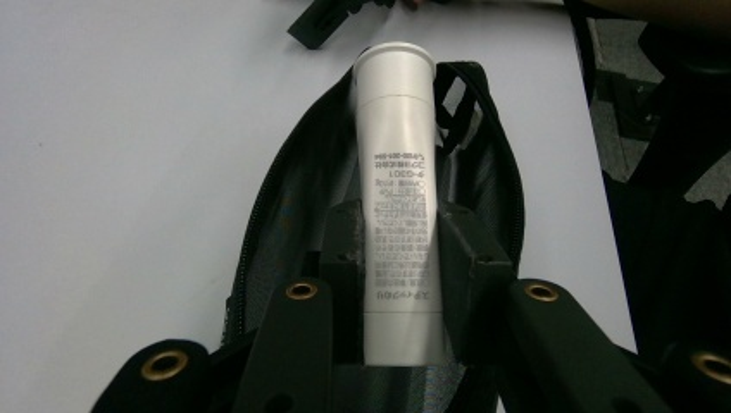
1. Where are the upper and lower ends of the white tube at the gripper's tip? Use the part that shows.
<395, 42> and <401, 365>
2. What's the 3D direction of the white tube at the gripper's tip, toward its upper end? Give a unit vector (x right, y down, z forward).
(0.01, -0.95, 0.31)
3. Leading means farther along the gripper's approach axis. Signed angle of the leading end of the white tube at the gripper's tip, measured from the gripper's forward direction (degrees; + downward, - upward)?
-55
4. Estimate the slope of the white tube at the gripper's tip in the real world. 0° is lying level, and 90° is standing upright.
15°.
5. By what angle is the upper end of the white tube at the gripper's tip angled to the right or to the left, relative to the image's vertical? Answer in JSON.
{"direction": "left", "degrees": 1}
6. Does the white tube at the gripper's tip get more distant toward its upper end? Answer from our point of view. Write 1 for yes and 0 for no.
1
